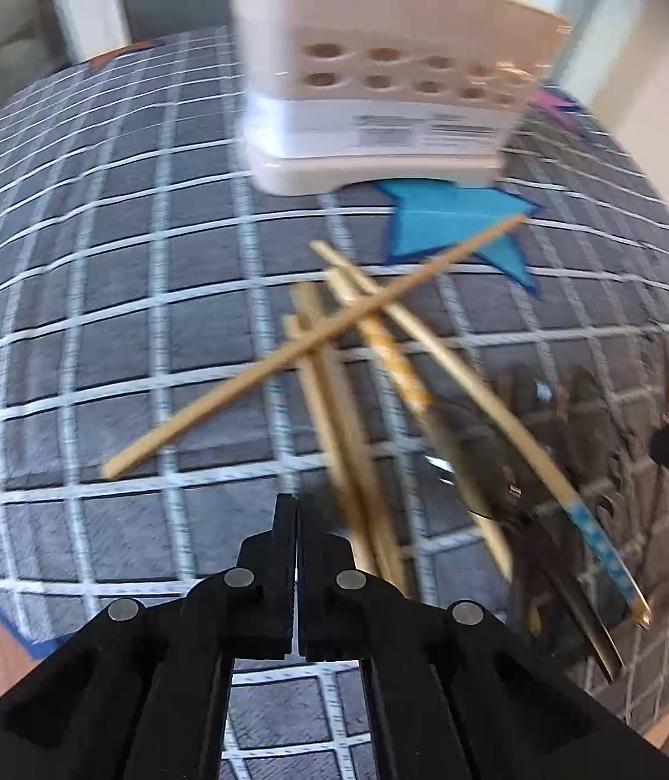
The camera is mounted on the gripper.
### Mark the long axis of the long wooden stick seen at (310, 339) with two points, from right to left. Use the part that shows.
(525, 218) and (103, 477)

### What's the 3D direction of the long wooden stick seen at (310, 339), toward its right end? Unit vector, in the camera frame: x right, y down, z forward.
(0.81, -0.54, 0.23)

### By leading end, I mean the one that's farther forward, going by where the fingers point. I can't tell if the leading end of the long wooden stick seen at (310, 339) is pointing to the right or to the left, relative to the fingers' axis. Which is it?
Right

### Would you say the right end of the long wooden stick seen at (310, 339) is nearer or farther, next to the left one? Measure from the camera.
Farther

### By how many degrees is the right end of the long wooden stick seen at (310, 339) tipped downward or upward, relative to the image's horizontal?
Up by 32 degrees

